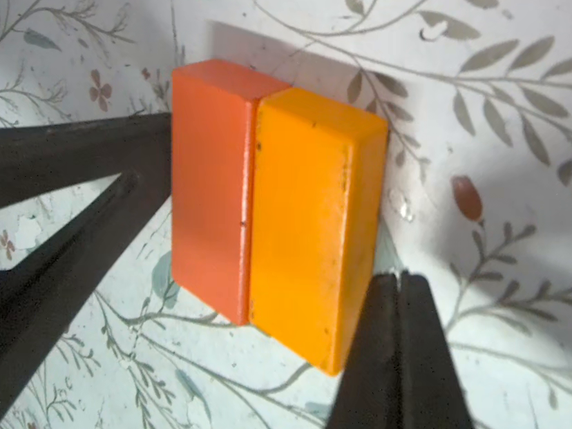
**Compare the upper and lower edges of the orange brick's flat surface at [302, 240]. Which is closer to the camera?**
upper

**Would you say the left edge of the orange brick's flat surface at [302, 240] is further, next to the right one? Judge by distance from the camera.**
yes

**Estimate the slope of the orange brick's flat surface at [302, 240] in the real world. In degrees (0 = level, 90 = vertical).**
1°

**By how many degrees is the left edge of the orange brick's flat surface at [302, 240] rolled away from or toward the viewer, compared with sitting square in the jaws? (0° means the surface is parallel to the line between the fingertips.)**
away by 30°

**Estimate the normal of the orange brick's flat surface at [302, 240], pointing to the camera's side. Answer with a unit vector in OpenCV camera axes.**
x=-0.67, y=0.40, z=-0.62

